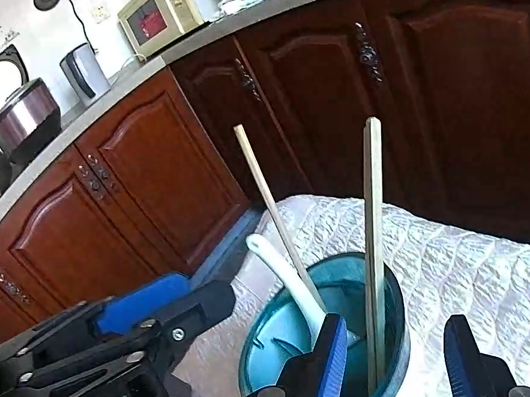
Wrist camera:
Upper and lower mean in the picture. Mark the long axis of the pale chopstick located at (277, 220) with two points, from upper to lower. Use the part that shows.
(237, 125) and (323, 314)

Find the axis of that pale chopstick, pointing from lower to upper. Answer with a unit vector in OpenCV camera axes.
(-0.41, -0.90, -0.15)

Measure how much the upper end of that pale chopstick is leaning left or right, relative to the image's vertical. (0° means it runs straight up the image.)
25 deg left.

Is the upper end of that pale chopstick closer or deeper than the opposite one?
Closer.

